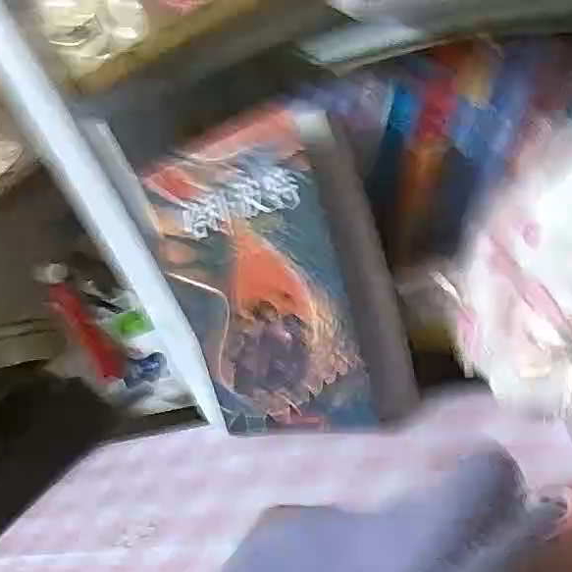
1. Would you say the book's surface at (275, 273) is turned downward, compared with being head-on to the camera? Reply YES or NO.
YES
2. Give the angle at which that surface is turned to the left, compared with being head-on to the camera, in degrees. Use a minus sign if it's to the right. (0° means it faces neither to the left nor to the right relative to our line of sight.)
44
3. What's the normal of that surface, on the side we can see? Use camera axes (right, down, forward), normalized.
[-0.67, 0.21, -0.71]
